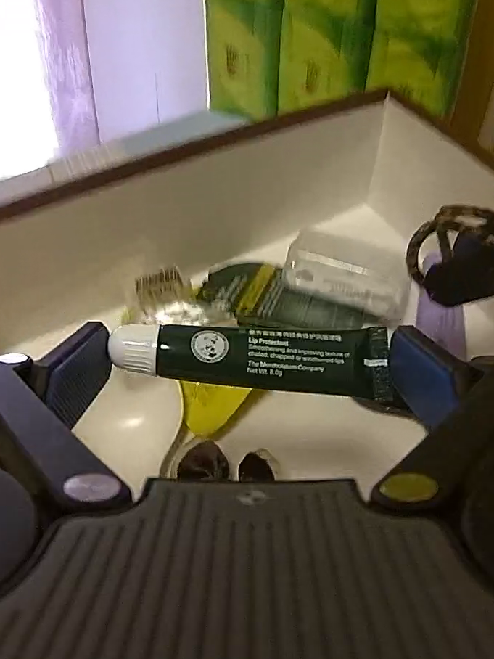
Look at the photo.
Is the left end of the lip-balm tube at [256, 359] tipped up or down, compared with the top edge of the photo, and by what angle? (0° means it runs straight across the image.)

Up by 4°.

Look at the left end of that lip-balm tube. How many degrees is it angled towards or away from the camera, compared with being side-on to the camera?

Towards the camera by 3°.

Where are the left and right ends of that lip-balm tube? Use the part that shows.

[106, 344] and [406, 367]

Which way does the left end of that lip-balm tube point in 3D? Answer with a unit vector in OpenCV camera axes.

(-1.00, -0.08, -0.02)

